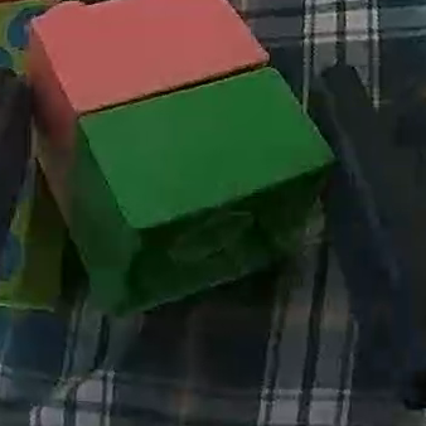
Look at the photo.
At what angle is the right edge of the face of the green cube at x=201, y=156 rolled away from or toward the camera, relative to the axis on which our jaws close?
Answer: 4 deg away
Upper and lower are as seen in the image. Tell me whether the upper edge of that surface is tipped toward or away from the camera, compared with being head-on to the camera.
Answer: away
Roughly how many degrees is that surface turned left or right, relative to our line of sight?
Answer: 7 deg right
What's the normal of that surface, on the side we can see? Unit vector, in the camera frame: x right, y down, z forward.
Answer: [0.12, -0.44, -0.89]
